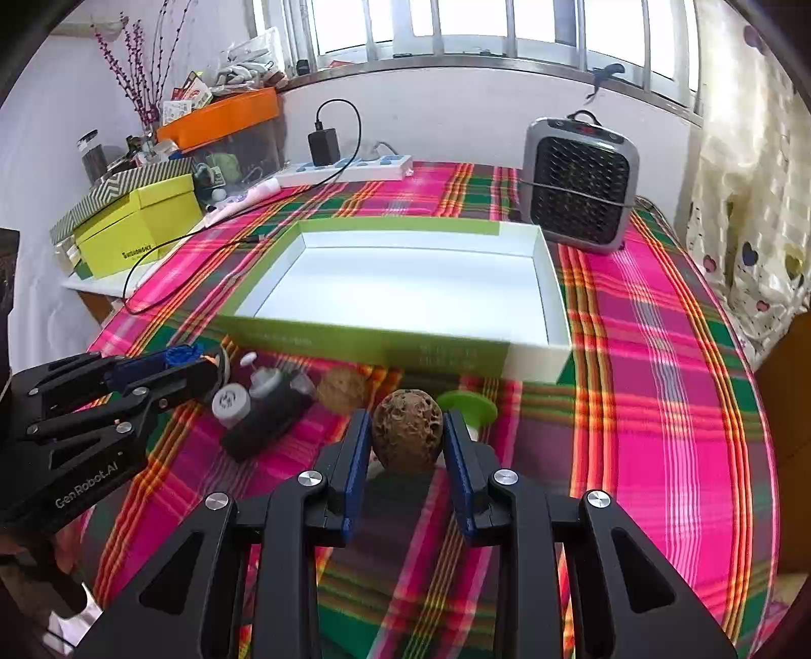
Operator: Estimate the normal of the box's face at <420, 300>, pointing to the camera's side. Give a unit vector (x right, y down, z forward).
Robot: [-0.08, -0.68, -0.73]
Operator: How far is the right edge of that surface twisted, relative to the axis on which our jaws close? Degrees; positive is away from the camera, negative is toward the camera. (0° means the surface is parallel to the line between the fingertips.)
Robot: -5
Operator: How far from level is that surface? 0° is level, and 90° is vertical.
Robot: 1°.
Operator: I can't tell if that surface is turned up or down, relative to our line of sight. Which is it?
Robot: Up.
